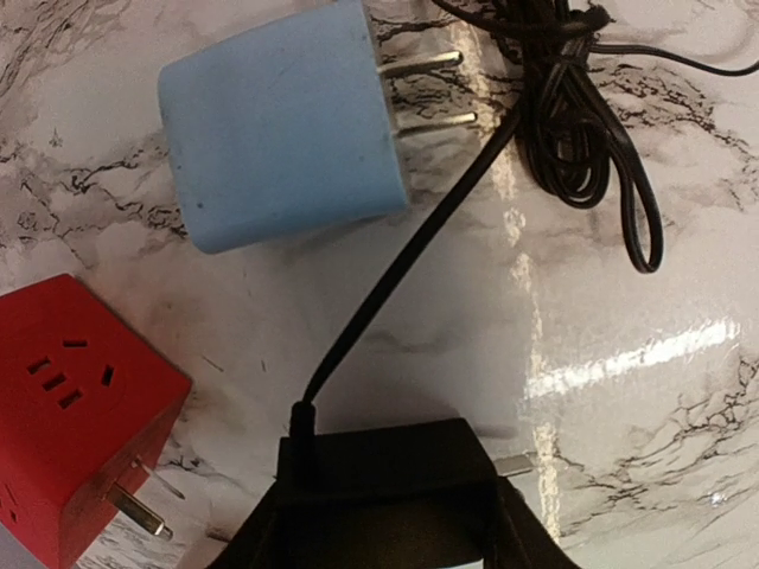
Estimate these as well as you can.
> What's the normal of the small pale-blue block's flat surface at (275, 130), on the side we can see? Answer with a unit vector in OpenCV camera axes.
[-0.12, 0.27, -0.95]
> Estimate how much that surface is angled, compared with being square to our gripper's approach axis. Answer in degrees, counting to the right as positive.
-6
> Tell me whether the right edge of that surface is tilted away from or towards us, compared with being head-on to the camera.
Towards us.
